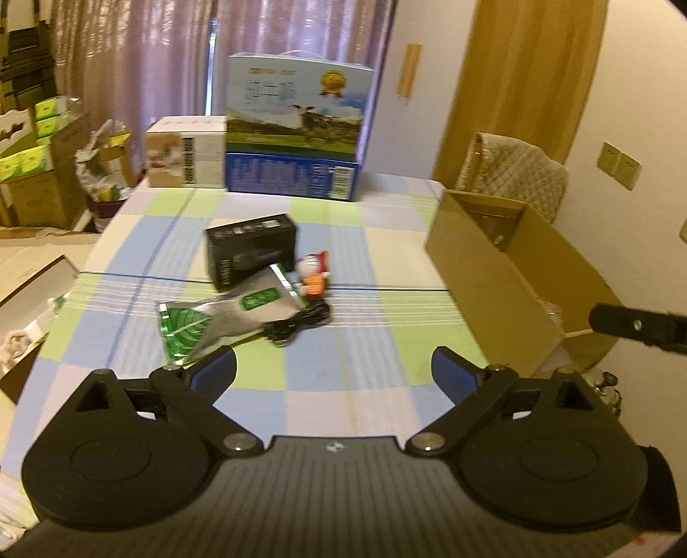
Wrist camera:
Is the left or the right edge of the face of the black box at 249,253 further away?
The right edge.

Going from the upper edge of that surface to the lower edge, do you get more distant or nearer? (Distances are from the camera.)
More distant.

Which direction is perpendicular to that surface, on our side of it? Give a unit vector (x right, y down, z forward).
x=0.55, y=0.55, z=-0.63

